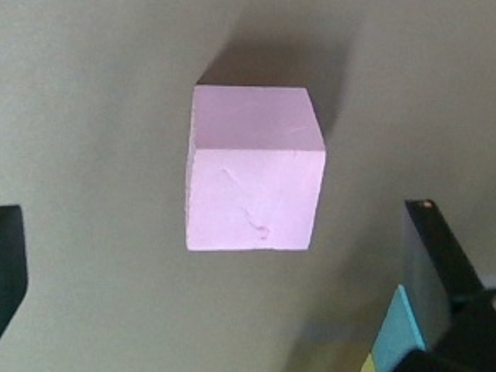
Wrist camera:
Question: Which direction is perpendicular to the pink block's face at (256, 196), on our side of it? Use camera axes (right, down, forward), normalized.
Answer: (0.09, 0.63, -0.78)

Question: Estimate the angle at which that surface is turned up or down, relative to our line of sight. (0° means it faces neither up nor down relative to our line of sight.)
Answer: 40 deg down

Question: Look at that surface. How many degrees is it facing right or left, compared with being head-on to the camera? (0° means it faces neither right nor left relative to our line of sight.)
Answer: 7 deg right

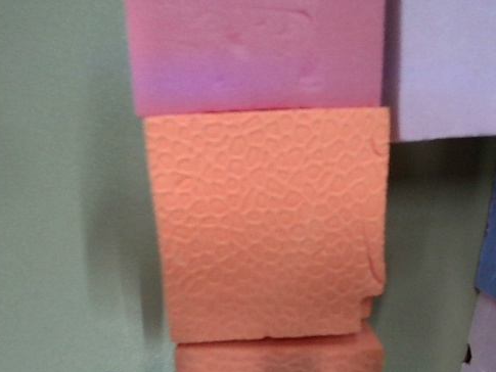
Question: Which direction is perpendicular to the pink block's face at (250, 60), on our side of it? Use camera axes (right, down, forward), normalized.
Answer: (-0.01, 0.04, -1.00)

